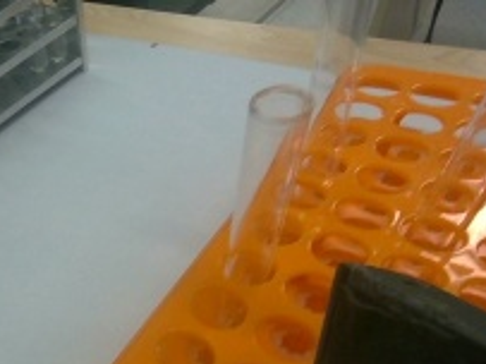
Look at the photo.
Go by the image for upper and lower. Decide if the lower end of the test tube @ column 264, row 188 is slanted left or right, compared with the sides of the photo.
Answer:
Left
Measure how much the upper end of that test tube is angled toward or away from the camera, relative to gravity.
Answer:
5 deg toward the camera
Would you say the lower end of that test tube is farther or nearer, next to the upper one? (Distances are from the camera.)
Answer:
Farther
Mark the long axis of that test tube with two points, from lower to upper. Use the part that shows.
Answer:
column 245, row 282 and column 284, row 85
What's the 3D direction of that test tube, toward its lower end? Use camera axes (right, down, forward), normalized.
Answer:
[-0.08, 0.73, 0.68]
